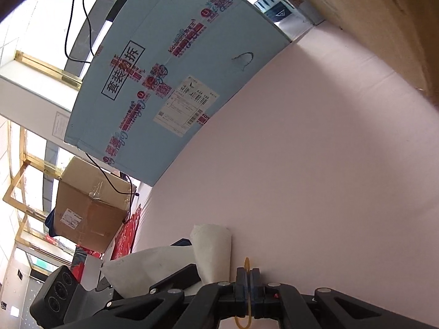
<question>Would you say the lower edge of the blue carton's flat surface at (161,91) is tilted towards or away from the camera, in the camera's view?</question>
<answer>away</answer>
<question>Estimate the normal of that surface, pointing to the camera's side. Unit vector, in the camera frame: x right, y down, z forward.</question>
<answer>x=-0.04, y=0.63, z=-0.78</answer>
